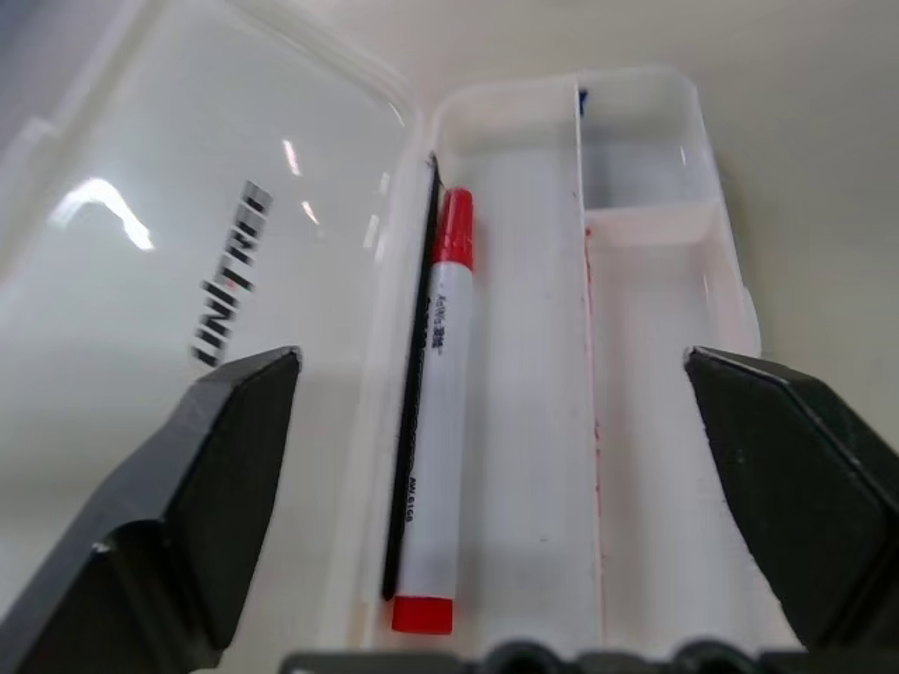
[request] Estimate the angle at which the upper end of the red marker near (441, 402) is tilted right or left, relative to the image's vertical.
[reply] Right by 5 degrees
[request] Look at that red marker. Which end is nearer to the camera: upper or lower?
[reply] Lower
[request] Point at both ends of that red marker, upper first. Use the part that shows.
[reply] (459, 188) and (422, 633)
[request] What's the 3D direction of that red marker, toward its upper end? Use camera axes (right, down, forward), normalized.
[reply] [0.07, -0.90, 0.44]
